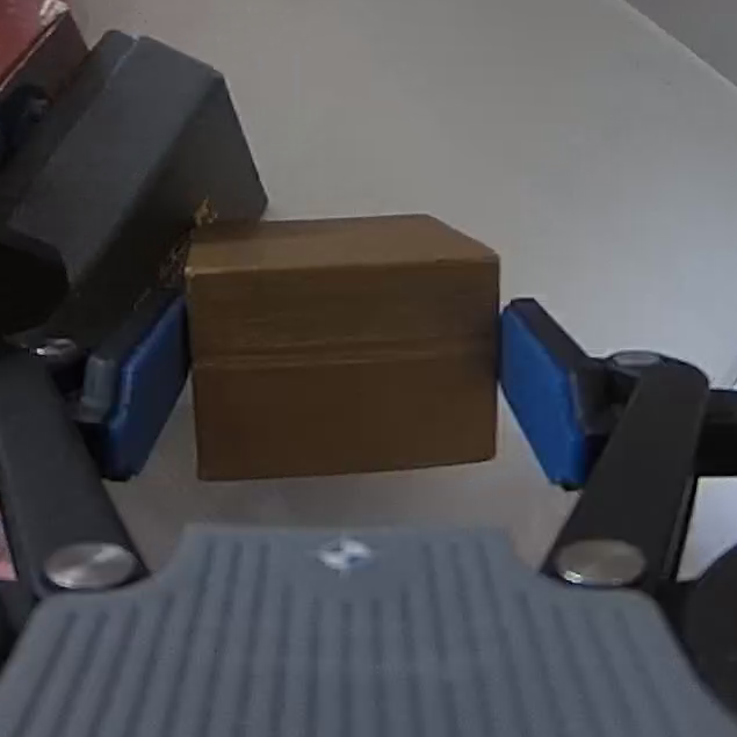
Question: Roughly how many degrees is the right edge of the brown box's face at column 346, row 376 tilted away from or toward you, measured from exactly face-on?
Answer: 1° away from me

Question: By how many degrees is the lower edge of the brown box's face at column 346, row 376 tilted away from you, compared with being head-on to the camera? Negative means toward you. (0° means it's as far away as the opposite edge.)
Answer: 20

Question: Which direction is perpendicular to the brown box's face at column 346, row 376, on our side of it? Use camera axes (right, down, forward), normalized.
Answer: [0.04, 0.33, -0.94]

